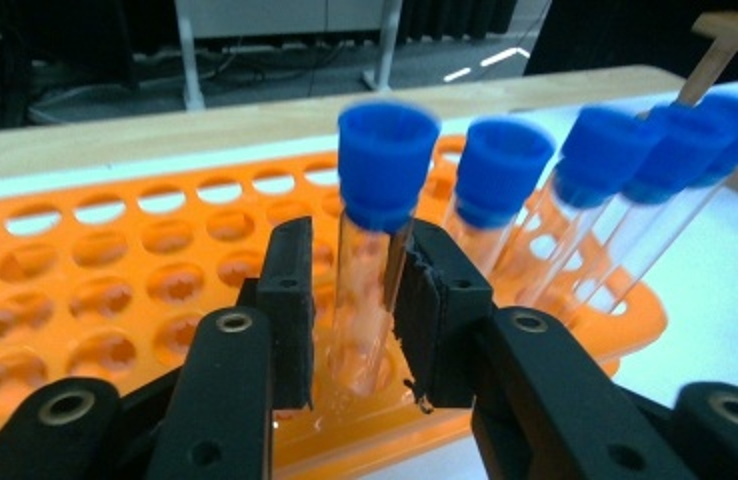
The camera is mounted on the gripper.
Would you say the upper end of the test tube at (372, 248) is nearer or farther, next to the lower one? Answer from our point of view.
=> nearer
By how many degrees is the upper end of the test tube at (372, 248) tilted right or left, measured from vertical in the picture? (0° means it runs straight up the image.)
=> right by 8 degrees
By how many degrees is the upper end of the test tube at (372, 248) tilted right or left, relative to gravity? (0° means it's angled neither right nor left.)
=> left by 3 degrees
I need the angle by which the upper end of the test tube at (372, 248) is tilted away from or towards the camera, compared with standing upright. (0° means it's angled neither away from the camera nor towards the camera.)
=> away by 1 degree
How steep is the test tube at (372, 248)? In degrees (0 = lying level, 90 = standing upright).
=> 87 degrees
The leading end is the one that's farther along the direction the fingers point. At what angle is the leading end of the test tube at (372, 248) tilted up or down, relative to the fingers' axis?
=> down by 65 degrees
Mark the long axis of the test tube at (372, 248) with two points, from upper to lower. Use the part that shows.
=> (393, 102) and (351, 393)
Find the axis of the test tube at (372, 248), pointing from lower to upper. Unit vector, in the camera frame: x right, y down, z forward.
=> (0.10, -0.74, -0.67)
